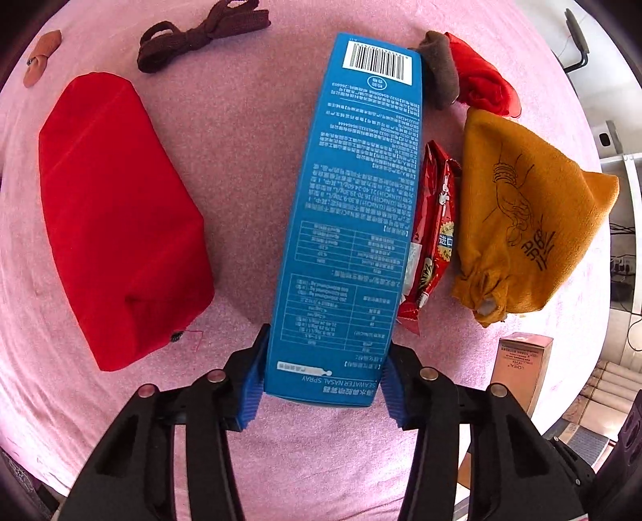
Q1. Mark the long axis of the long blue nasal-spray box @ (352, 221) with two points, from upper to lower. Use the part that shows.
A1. (378, 37) and (316, 407)

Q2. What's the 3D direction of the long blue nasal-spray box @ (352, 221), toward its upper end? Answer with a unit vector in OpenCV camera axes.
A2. (0.17, -0.98, -0.01)

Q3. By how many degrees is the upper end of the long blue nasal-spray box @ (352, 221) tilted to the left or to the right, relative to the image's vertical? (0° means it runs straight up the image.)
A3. 9 degrees right.

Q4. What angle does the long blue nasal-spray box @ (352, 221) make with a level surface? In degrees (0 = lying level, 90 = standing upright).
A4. 3 degrees.

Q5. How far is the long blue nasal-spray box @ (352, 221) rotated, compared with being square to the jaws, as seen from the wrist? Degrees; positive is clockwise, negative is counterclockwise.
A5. 10

